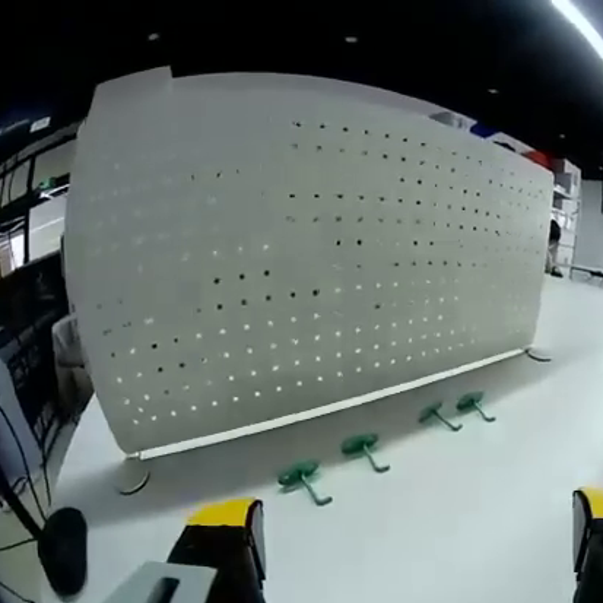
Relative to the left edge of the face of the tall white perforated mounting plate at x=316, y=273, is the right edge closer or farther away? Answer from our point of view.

Farther away

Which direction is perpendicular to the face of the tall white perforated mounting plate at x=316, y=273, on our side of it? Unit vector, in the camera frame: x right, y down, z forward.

x=0.28, y=0.21, z=-0.94

